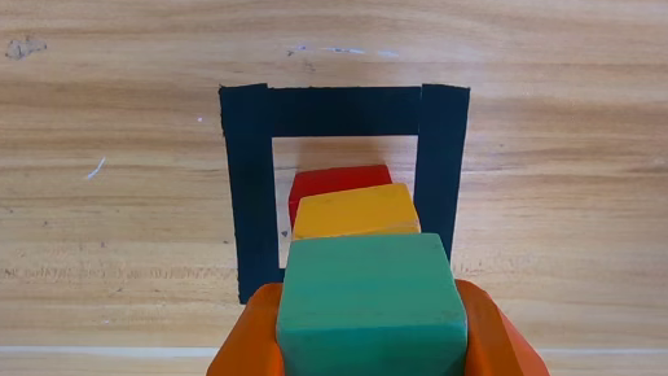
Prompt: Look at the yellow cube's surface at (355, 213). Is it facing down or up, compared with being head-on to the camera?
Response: up

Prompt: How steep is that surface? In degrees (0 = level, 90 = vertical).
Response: 88 degrees

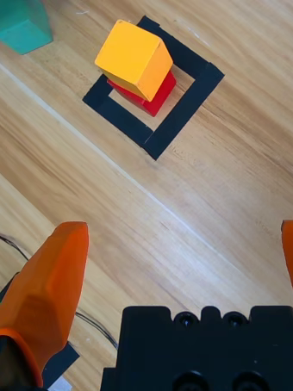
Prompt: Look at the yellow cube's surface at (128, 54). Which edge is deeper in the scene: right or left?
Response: the left edge

